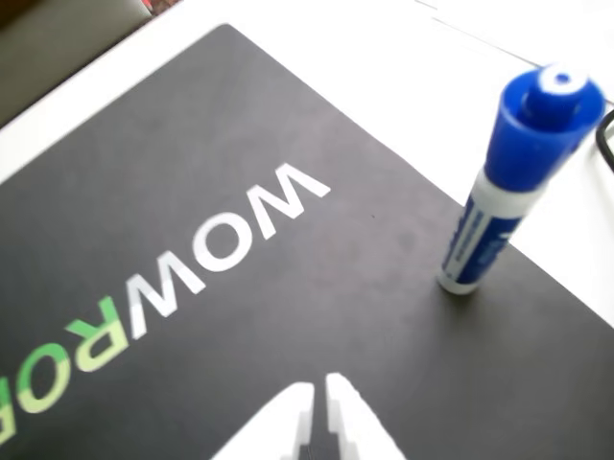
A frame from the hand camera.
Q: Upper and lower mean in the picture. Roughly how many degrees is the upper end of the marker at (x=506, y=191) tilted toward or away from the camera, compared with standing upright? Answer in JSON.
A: {"direction": "away", "degrees": 5}
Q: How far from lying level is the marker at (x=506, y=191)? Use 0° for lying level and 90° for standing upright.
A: 85 degrees.
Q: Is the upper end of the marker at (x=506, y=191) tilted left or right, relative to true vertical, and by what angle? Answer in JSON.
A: {"direction": "none", "degrees": 0}
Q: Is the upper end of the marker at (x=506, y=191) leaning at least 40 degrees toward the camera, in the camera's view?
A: Yes.
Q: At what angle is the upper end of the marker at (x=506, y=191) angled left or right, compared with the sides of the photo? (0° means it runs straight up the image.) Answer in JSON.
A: {"direction": "right", "degrees": 29}
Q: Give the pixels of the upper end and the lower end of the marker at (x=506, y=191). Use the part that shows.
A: (x=572, y=68) and (x=449, y=290)
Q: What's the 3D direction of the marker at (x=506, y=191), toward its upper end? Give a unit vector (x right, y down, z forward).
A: [-0.18, -0.48, -0.86]
